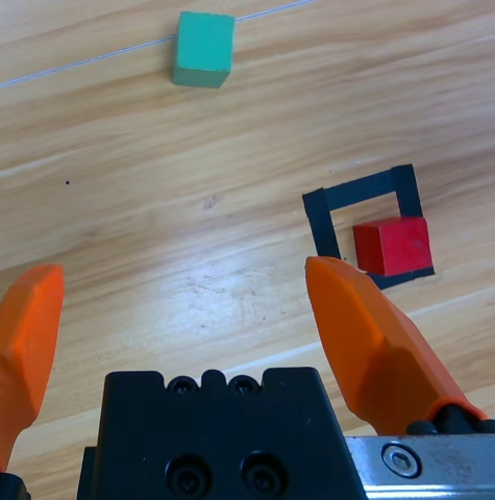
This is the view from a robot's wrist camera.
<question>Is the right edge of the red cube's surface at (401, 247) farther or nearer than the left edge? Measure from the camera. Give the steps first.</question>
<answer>Normal (right, down, forward): x=0.28, y=0.08, z=-0.96
Result: Farther</answer>
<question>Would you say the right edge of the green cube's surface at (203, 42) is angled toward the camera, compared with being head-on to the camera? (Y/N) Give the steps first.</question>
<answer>Normal (right, down, forward): x=0.25, y=0.09, z=-0.96
Result: N</answer>
